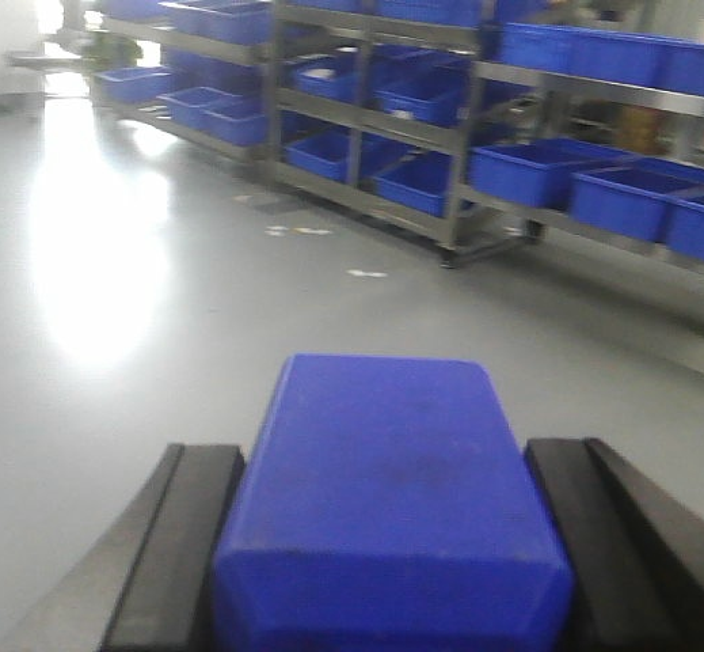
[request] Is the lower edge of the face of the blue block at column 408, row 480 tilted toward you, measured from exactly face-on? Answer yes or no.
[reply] yes
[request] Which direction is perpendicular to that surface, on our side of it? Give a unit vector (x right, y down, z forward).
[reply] (0.04, -0.91, -0.42)
